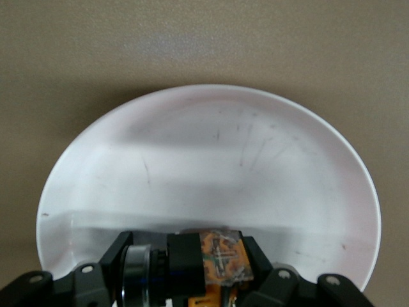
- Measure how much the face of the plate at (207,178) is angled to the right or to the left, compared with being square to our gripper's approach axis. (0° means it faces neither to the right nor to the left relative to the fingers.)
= 0°.
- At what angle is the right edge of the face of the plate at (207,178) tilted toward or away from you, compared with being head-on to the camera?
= 1° away from me.
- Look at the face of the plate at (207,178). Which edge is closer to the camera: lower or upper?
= The upper edge.
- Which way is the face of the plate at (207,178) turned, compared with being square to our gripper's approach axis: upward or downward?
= Downward.
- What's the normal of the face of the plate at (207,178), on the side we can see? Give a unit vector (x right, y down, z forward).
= x=0.01, y=0.32, z=-0.95
